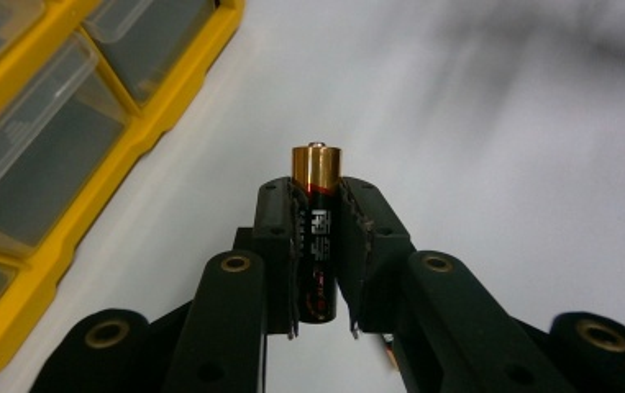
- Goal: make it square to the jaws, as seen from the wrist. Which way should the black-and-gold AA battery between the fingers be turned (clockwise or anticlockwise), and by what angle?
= turn it 1 degree anticlockwise
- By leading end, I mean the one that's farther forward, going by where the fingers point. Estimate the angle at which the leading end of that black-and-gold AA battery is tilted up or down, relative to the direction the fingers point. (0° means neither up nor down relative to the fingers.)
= 73 degrees up
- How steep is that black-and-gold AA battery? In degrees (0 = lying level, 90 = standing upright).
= 21 degrees
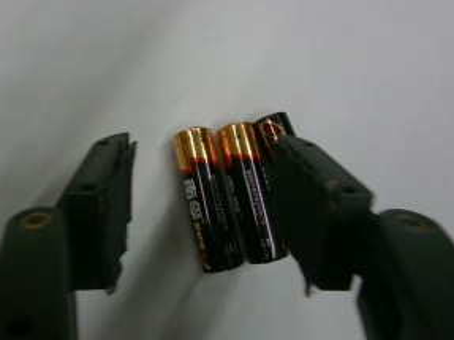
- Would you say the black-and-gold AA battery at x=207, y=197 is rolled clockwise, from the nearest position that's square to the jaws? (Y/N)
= N
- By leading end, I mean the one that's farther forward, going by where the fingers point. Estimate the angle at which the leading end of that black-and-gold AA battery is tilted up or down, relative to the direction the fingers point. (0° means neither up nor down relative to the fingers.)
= 60 degrees up
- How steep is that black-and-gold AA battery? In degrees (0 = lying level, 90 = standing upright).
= 0 degrees
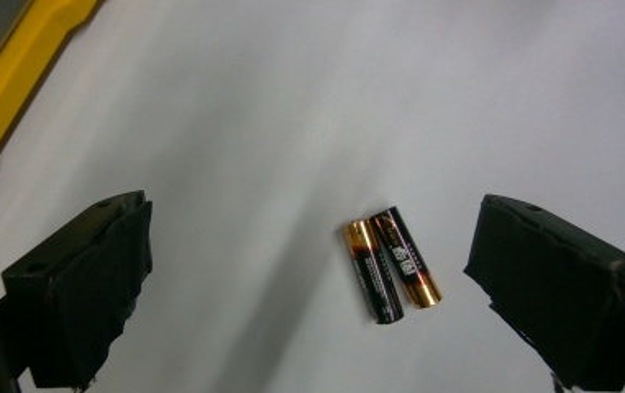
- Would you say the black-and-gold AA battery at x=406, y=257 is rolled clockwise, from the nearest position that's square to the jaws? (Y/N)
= N
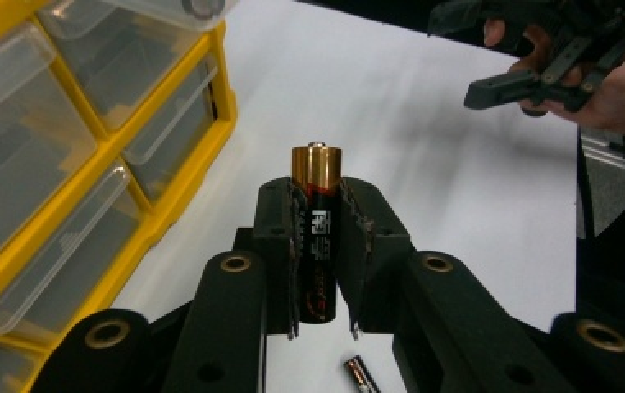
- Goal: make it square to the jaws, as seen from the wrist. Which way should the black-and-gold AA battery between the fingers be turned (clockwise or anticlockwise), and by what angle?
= 0 degrees
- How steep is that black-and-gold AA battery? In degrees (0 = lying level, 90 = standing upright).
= 38 degrees
